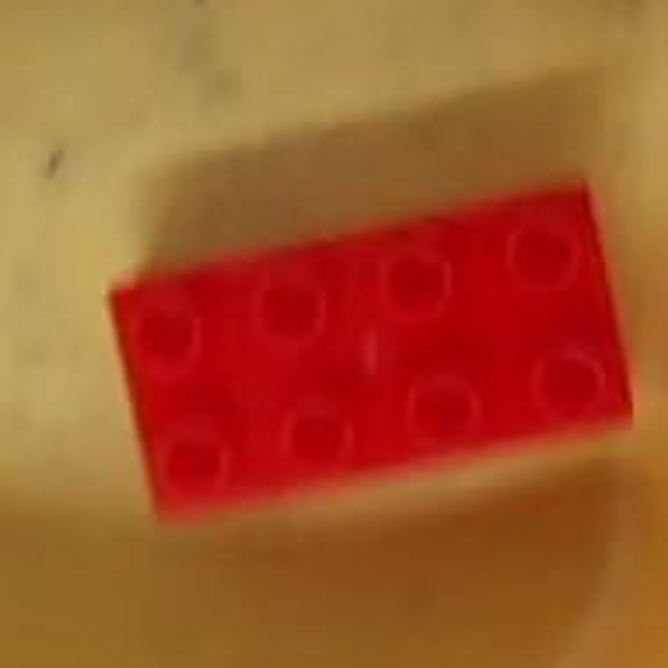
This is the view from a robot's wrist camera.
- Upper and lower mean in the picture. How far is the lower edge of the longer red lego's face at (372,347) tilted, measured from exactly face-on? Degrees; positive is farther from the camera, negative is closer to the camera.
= 3
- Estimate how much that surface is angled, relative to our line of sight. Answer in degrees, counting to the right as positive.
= -4
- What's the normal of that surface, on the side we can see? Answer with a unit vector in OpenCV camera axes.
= x=-0.09, y=0.04, z=-0.99
